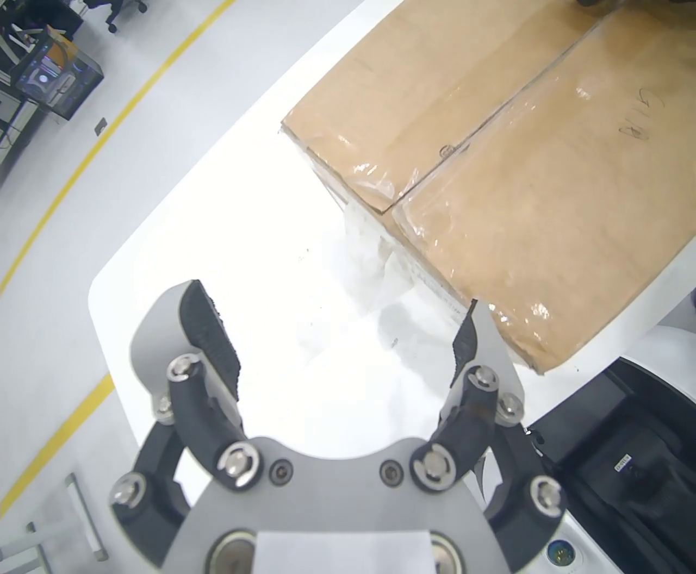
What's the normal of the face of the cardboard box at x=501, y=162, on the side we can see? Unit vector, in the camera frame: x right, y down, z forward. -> x=-0.28, y=-0.16, z=-0.95
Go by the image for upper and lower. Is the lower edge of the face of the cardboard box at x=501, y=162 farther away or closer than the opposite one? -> Closer
